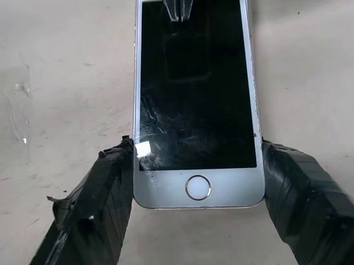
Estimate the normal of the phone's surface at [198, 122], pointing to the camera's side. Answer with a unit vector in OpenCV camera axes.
x=-0.10, y=-0.22, z=-0.97
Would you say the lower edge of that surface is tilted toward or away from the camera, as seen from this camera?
Toward.
